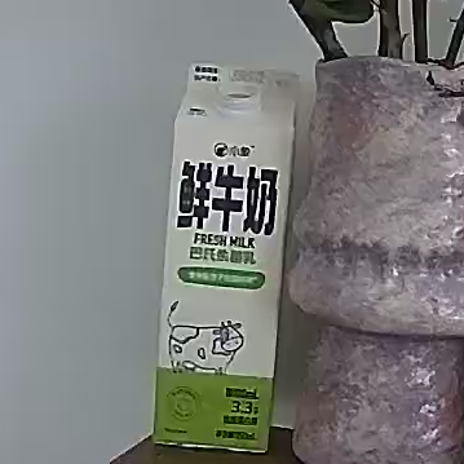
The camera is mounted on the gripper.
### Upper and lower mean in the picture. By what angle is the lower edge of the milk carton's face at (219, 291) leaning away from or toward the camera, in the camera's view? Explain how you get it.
Normal (right, down, forward): (-0.09, 0.06, -0.99)
Result: away by 7°

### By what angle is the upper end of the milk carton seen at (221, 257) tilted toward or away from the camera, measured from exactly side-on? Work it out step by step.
Ends: upper (235, 67); lower (211, 448)
Axis, lower to upper (right, down, forward): (0.06, -1.00, -0.06)
Result: toward by 5°

